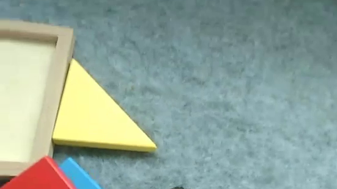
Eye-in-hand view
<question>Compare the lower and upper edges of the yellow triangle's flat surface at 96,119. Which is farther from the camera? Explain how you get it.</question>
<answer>Normal (right, down, forward): (0.11, -0.56, -0.82)
Result: upper</answer>
